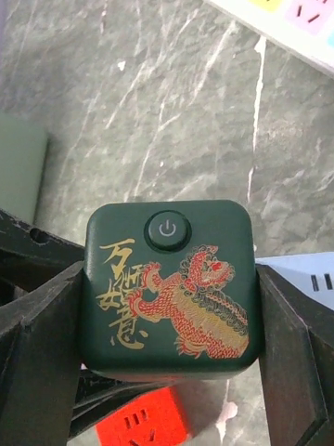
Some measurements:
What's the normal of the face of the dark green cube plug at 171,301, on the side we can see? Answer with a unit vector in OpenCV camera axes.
x=-0.08, y=-0.33, z=-0.94
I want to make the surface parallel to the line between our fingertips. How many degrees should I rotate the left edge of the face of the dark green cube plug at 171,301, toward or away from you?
turn it toward me by 1°
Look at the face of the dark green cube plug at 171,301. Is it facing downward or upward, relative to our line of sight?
up
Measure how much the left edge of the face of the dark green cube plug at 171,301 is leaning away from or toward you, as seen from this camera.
away by 4°
